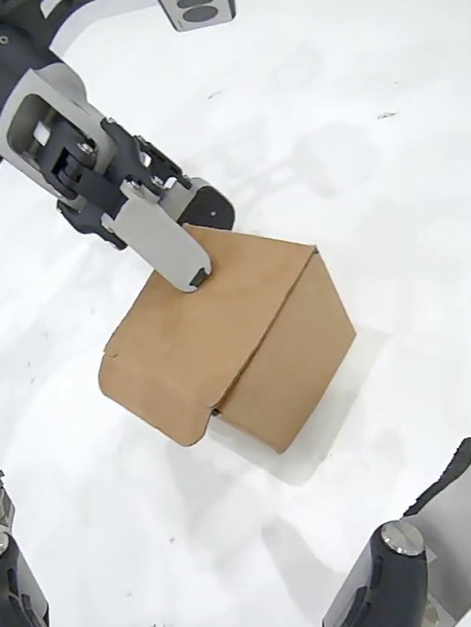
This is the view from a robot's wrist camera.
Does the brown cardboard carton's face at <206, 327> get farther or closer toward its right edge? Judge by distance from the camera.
Closer
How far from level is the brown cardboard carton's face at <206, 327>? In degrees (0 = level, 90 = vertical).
2°
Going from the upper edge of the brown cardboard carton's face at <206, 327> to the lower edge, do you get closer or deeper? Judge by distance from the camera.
Closer
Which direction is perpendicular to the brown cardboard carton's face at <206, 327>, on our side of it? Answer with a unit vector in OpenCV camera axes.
[-0.45, -0.47, -0.76]
